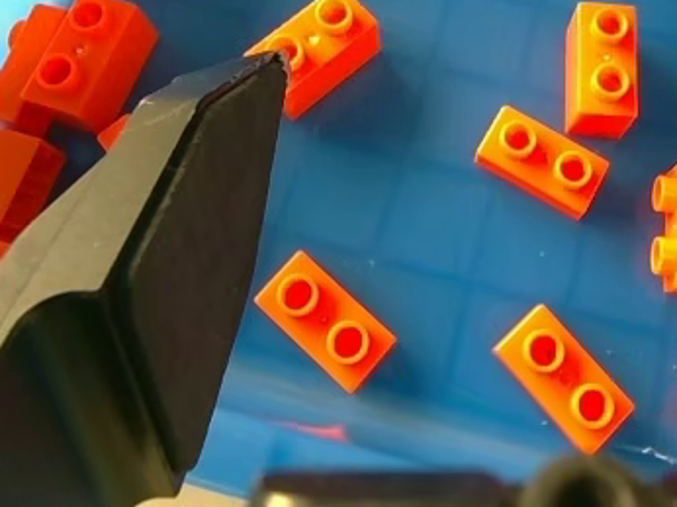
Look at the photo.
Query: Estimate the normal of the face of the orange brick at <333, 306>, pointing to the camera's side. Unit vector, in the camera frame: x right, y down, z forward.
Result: [-0.06, -0.17, -0.98]
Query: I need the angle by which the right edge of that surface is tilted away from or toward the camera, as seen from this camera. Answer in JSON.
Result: {"direction": "toward", "degrees": 4}
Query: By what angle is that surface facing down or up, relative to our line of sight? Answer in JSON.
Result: {"direction": "up", "degrees": 6}
